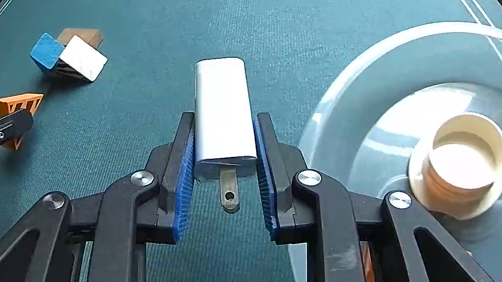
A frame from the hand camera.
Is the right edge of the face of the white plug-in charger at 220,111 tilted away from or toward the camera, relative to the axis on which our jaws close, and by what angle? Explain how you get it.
Normal (right, down, forward): [-0.01, -0.47, -0.88]
Line between the fingertips: [1.00, -0.01, 0.08]
Result: Toward by 4°
